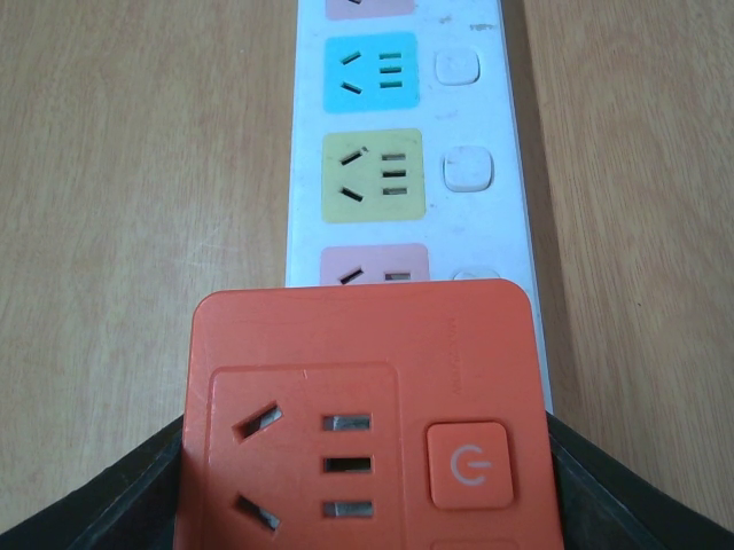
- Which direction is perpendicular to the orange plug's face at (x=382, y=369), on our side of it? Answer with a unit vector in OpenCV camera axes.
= (-0.06, -0.30, -0.95)
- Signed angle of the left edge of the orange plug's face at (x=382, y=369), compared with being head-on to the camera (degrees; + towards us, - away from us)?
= -1
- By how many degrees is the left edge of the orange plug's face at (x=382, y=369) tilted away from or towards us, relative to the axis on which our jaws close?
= 3° away
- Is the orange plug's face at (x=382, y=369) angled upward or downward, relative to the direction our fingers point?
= up
